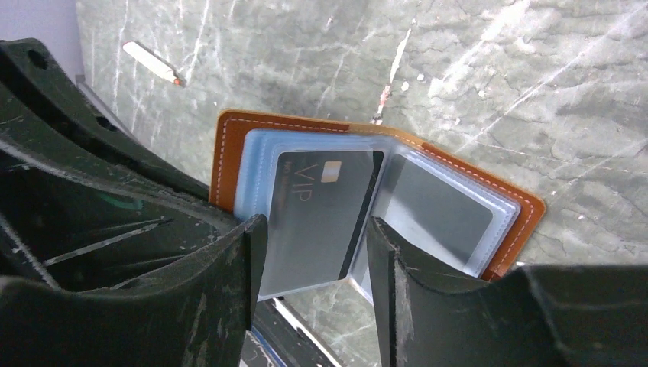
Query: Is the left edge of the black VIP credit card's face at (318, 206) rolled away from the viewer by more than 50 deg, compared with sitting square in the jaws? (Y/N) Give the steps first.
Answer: Normal (right, down, forward): x=0.44, y=0.47, z=-0.76
Line between the fingertips: x=1.00, y=0.00, z=-0.02
Result: N
